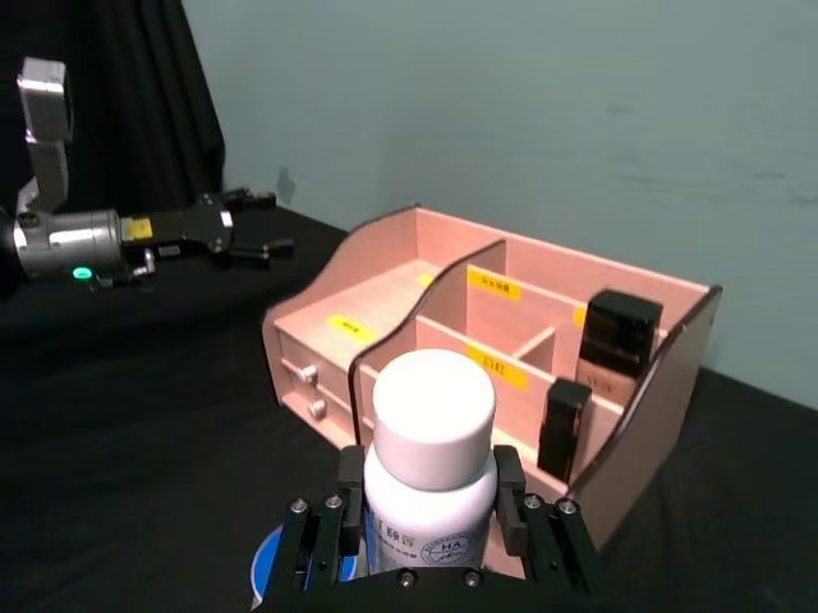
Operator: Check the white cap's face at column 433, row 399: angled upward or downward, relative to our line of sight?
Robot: Up
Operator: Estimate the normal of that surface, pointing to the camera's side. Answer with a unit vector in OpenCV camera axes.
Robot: [-0.03, -0.79, -0.61]
